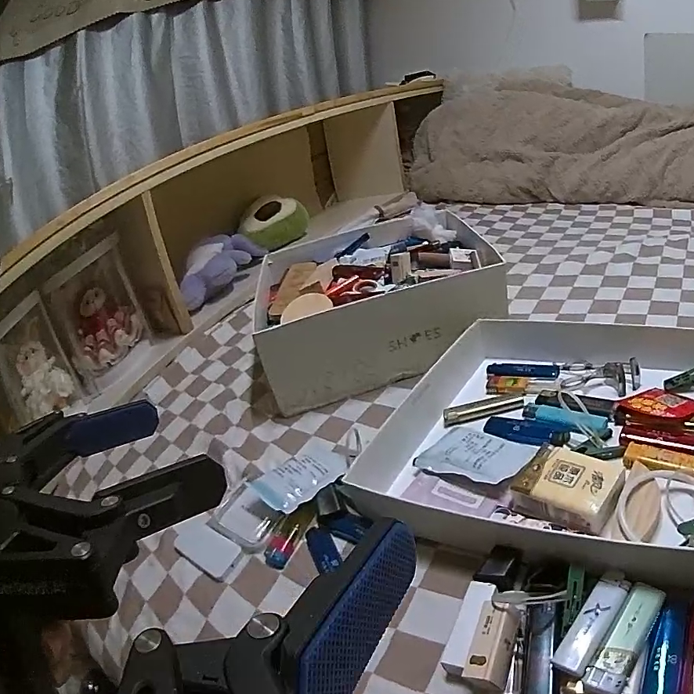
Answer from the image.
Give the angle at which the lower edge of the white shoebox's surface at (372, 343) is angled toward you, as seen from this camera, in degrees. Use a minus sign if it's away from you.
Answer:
-28
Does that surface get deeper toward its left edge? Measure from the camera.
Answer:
no
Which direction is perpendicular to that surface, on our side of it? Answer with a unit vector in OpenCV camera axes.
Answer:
(0.12, 0.47, -0.88)
